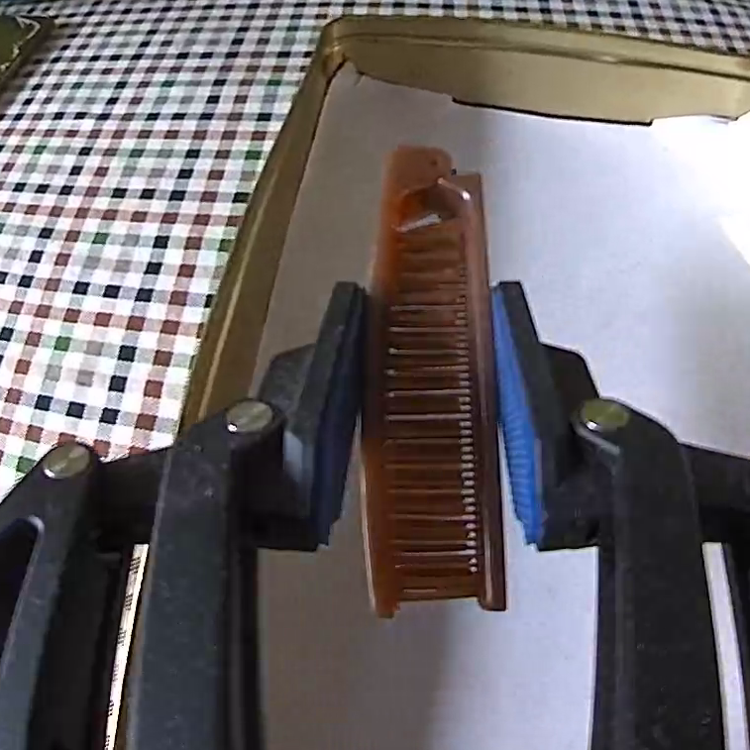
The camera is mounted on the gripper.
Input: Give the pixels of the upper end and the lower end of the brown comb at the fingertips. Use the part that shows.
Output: x=427, y=146 and x=431, y=617
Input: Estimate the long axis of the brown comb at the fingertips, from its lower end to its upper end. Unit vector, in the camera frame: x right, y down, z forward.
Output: x=0.03, y=-0.96, z=0.29
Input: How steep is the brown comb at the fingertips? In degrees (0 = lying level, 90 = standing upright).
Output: 6°
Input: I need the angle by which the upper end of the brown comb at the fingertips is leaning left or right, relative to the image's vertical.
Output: 0°
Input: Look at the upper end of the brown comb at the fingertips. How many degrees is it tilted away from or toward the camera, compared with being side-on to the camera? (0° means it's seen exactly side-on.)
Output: 19° away
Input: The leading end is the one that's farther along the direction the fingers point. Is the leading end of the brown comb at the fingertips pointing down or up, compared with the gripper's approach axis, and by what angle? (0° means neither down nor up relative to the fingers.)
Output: 36° up
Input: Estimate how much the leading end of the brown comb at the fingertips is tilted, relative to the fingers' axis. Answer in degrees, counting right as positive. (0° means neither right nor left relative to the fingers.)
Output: 0
